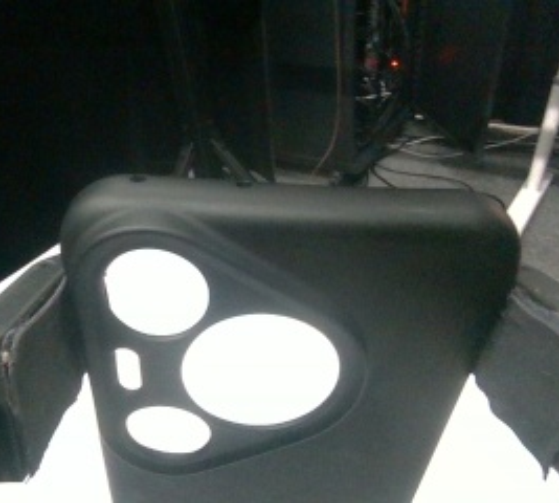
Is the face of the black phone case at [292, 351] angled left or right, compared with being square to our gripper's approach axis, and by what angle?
Left by 2°
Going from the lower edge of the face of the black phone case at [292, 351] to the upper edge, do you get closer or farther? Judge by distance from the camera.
Closer
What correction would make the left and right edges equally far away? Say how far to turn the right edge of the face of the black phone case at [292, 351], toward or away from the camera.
Turn it toward the camera by 7°
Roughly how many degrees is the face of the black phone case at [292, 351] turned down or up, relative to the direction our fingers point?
Down by 8°
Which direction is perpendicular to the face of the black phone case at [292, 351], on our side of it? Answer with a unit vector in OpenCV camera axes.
x=0.07, y=0.43, z=-0.90
